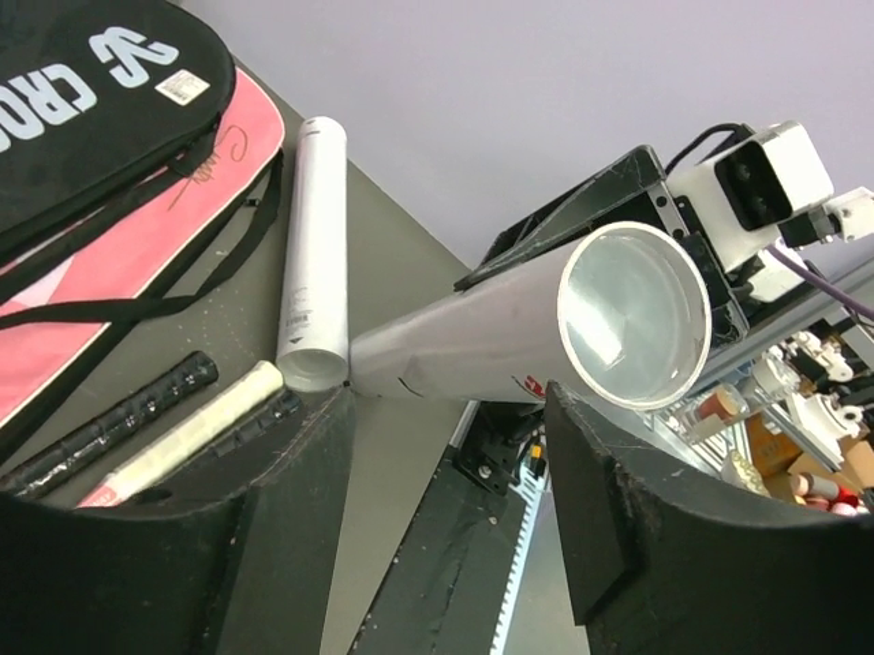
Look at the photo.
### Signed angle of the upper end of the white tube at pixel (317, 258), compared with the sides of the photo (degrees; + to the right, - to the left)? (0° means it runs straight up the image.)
2

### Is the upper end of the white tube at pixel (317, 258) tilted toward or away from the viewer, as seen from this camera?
Away from the viewer

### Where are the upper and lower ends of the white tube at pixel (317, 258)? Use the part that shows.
(321, 117) and (313, 392)

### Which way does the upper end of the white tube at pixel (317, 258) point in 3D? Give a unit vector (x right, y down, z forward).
[-0.12, -0.76, 0.63]

